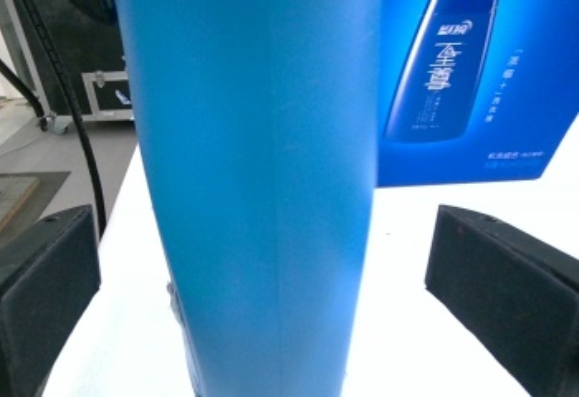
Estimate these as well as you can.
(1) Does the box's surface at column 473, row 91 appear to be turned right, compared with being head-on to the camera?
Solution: yes
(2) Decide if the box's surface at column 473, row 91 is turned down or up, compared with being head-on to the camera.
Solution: down
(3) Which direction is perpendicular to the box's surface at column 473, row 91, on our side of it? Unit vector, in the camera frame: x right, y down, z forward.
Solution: (0.15, 0.59, -0.79)
